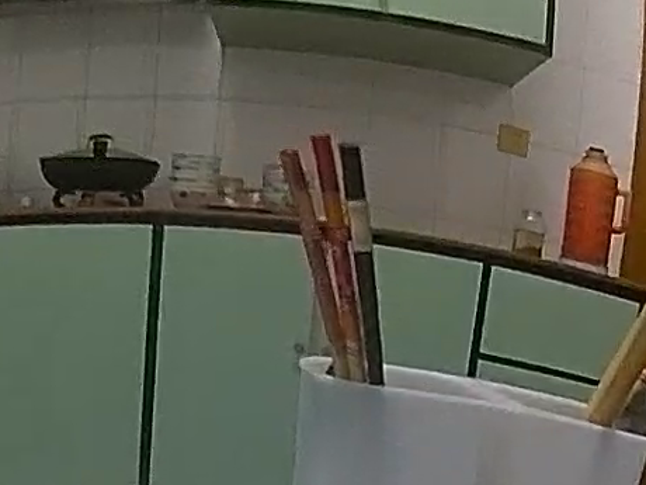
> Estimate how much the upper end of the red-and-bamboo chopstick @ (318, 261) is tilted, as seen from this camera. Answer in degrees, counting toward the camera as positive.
28
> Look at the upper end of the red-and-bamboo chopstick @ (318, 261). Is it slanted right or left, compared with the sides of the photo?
left
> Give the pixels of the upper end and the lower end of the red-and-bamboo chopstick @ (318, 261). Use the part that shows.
(289, 148) and (344, 377)
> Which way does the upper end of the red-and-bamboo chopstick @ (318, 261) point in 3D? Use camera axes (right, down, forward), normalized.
(-0.17, -0.88, -0.44)
